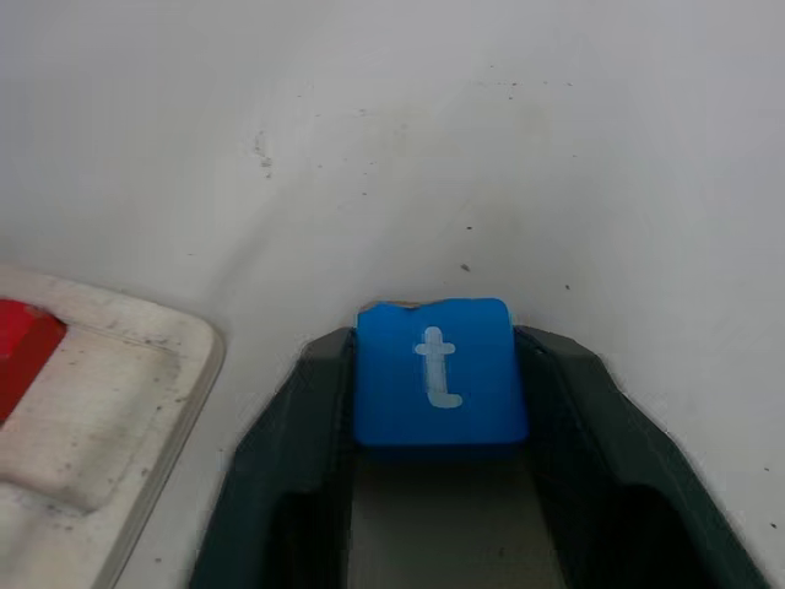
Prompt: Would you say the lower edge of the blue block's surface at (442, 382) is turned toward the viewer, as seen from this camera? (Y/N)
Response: Y

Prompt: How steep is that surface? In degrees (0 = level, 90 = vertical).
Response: 3°

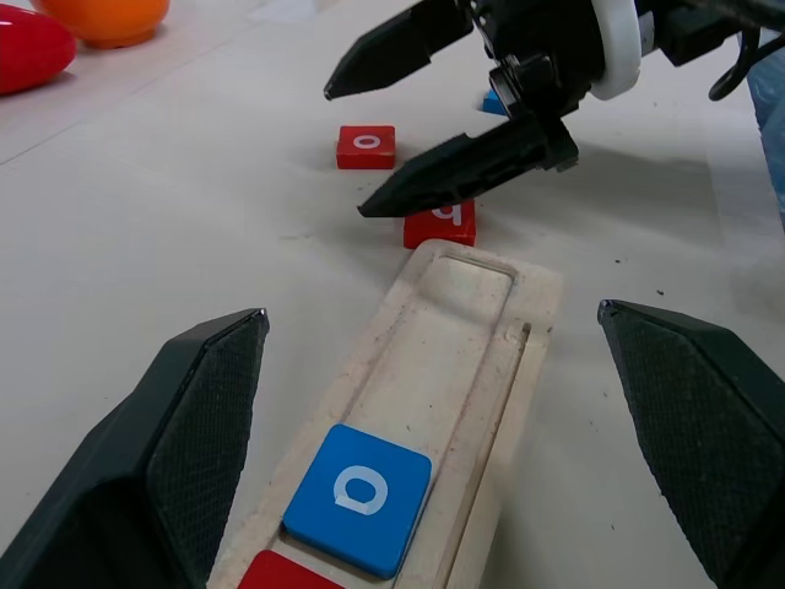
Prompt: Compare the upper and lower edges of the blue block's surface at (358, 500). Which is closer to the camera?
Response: The lower edge

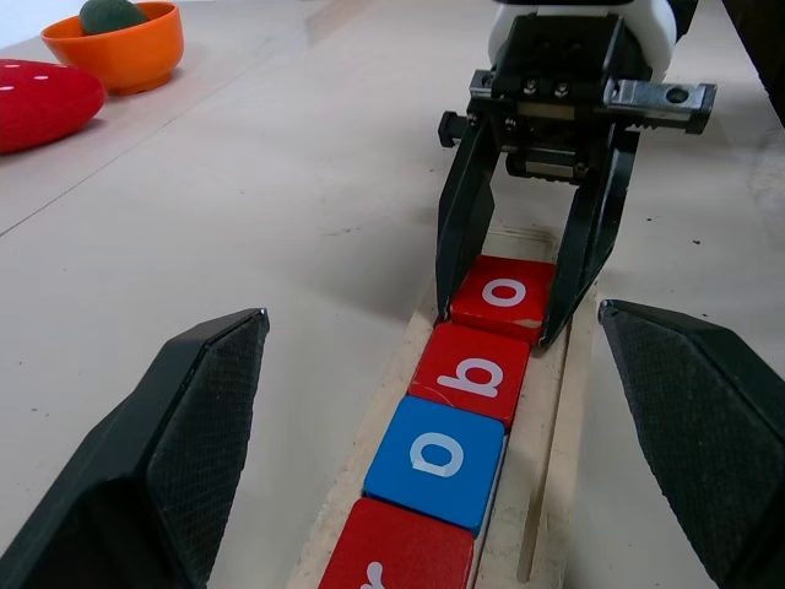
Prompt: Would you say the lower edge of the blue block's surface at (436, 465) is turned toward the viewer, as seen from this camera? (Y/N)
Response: Y

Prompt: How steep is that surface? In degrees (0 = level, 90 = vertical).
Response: 0°

